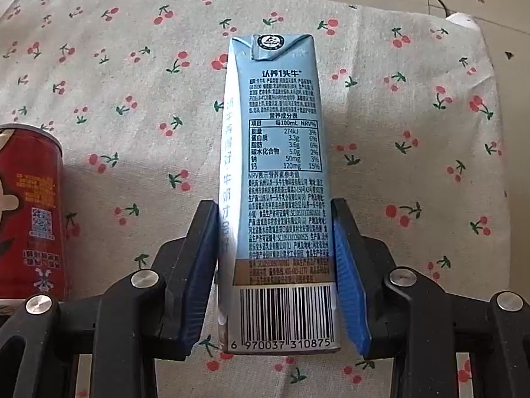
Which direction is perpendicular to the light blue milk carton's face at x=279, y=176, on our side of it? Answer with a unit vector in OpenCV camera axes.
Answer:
(-0.01, -0.35, -0.94)
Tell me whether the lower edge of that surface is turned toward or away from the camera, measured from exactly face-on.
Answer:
Toward the camera
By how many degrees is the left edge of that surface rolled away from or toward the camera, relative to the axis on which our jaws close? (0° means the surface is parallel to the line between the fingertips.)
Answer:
0°
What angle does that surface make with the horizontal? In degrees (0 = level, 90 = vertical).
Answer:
4°
